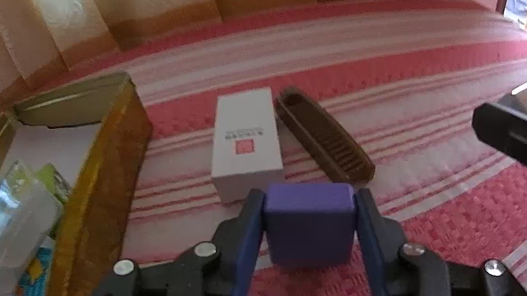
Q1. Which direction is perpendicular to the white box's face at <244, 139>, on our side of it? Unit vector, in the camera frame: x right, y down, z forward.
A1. x=-0.14, y=-0.67, z=-0.73

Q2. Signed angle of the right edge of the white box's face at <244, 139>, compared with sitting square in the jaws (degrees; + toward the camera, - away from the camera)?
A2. 2

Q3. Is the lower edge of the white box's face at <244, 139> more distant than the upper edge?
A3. Nope.

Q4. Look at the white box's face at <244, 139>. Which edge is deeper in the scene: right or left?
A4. The left edge.

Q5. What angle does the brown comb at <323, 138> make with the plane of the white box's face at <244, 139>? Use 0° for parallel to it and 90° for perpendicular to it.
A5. 1°.

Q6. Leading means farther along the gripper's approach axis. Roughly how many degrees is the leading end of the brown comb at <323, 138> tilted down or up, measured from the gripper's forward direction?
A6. 26° up.

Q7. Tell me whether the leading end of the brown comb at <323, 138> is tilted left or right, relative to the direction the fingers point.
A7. Left.

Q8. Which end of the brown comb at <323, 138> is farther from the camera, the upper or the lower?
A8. The upper end.

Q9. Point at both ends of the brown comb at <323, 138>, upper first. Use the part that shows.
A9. <281, 91> and <365, 185>

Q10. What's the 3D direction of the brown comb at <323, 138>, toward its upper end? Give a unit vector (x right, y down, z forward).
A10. x=-0.39, y=-0.62, z=0.67

